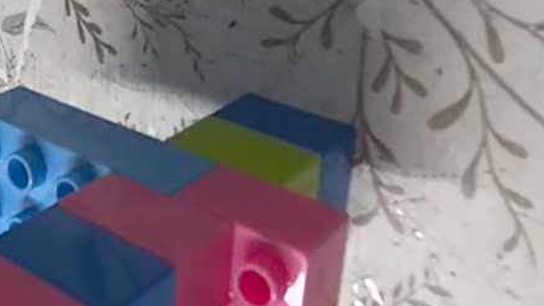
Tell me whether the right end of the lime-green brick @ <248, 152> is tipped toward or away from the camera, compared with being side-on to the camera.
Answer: toward
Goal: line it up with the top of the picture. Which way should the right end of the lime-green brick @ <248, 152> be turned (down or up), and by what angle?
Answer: turn it 19° up
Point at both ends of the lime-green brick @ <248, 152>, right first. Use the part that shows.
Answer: <323, 178> and <175, 126>
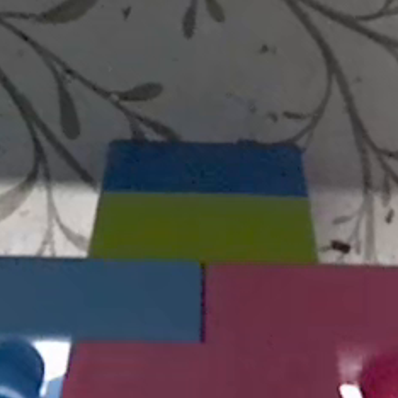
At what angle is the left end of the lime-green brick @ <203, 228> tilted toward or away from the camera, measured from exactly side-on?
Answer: 2° away
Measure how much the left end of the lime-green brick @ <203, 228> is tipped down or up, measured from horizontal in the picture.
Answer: 1° up
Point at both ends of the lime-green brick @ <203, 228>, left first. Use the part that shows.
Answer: <89, 226> and <315, 231>
